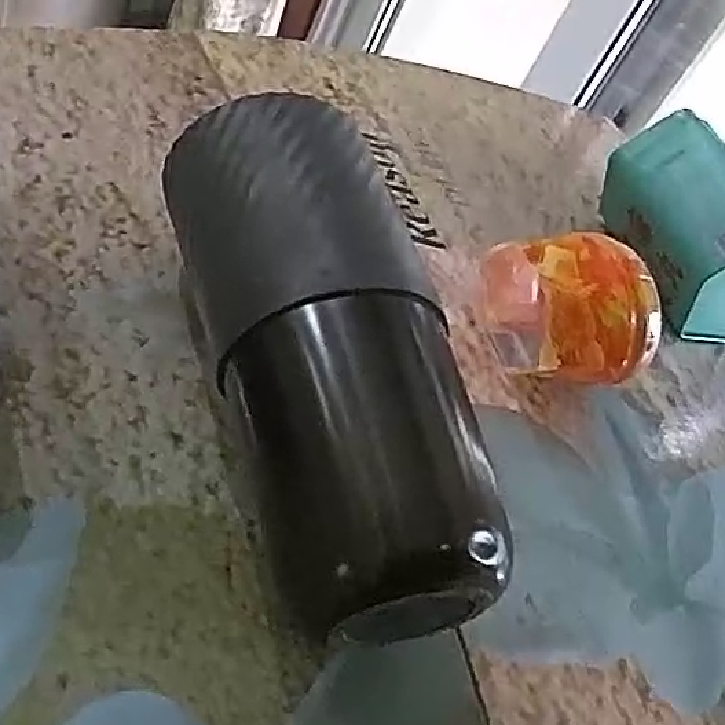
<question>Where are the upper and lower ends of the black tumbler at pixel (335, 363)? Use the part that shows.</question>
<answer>(244, 97) and (404, 639)</answer>
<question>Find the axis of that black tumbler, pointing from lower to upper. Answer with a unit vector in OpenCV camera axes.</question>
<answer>x=-0.24, y=-0.85, z=0.46</answer>
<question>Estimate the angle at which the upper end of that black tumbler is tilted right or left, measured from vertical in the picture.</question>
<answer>16° left.</answer>
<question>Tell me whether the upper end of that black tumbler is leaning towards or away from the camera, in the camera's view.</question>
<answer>Away from the camera.</answer>
